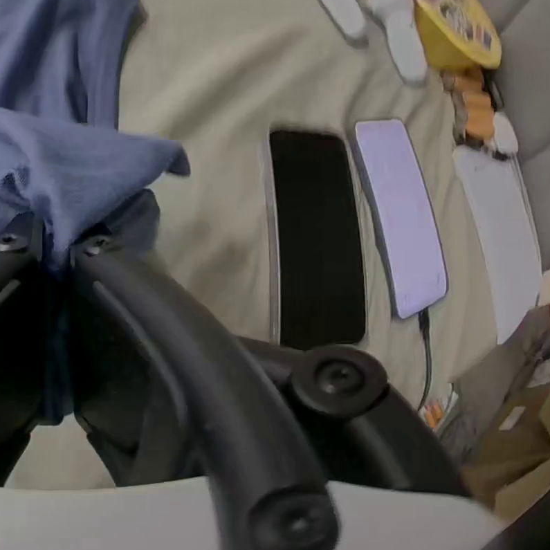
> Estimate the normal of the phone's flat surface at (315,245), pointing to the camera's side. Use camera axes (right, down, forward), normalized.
[0.56, -0.11, -0.82]
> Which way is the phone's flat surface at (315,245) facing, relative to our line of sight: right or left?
Right
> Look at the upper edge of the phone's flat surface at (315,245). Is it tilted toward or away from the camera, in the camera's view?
Away from the camera
